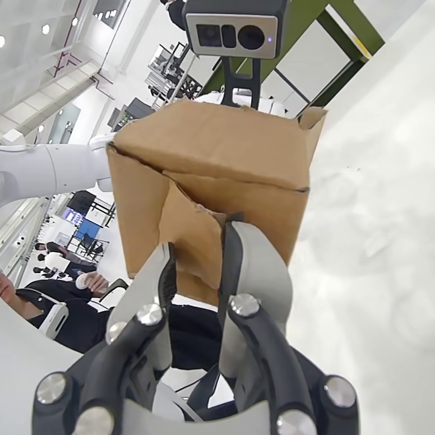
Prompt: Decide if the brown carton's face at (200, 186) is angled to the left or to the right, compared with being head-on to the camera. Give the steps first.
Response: Normal (right, down, forward): x=-0.19, y=0.40, z=-0.90
Result: to the left

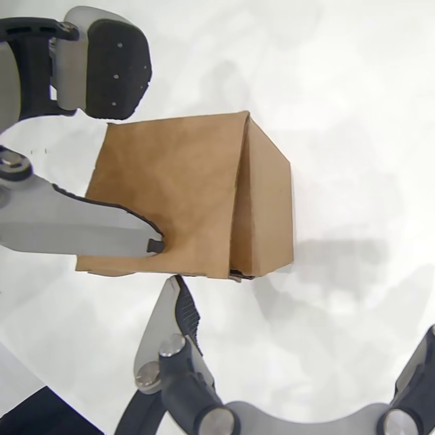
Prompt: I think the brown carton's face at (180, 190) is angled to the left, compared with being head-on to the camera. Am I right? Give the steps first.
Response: Normal (right, down, forward): x=-0.47, y=-0.31, z=-0.83
Result: yes

